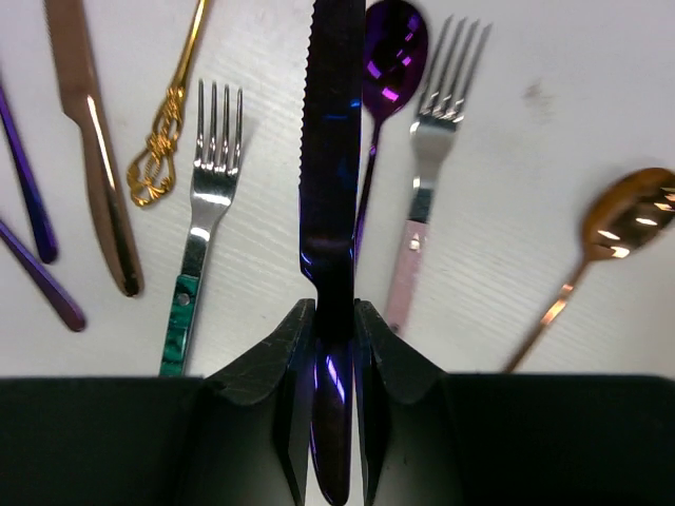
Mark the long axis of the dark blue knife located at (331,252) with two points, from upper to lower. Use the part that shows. (328,0) and (334,504)
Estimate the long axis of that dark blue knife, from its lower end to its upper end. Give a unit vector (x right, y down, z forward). (-0.01, -0.98, -0.20)
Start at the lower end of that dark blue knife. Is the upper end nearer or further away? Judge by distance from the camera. Nearer.
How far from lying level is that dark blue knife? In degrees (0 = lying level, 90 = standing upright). 7°.
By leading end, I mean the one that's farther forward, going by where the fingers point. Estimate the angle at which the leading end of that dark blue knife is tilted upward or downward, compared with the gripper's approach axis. 53° upward.
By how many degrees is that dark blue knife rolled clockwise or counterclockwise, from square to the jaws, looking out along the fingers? 0°.
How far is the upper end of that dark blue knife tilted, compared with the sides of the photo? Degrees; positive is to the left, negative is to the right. 1
